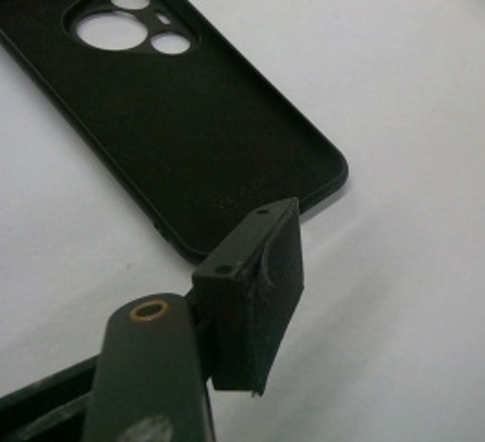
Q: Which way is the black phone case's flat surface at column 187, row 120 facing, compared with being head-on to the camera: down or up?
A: Up.
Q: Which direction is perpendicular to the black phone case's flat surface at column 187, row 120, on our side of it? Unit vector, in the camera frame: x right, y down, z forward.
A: (-0.03, -0.51, -0.86)
